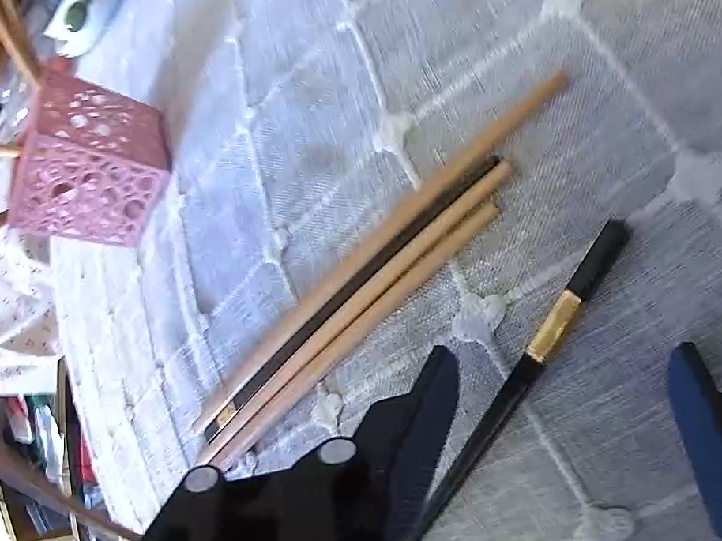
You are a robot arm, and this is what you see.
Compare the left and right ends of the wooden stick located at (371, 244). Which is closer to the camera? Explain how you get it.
Ends: right (567, 76); left (195, 428)
Axis, left to right (right, down, forward): [0.63, -0.58, -0.52]
Result: The right end
